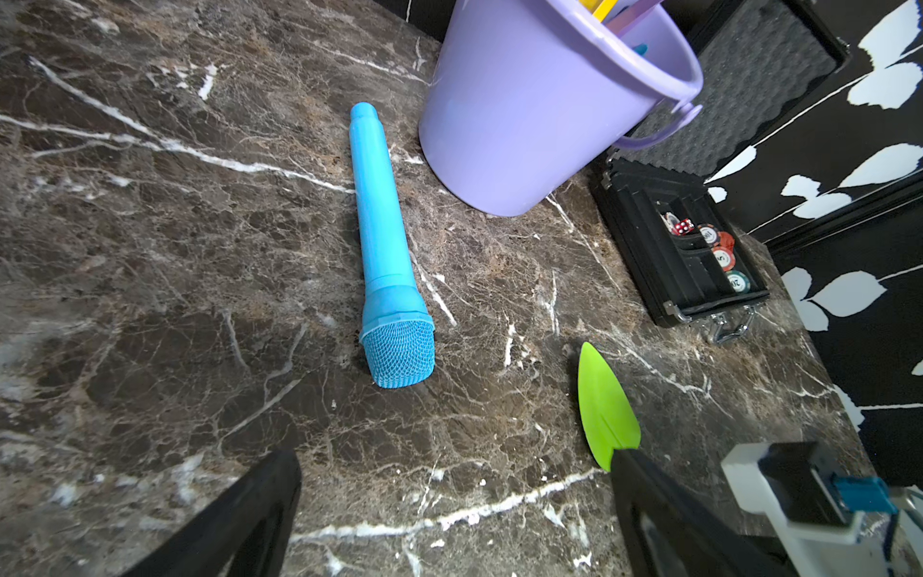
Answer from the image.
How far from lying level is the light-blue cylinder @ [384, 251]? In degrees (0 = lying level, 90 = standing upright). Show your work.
Ends: lower [405, 386]; upper [362, 102]
Axis, upper to lower (right, down, forward): (0.24, 0.87, -0.44)
Up: (0.46, -0.42, -0.78)
Result: 5 degrees
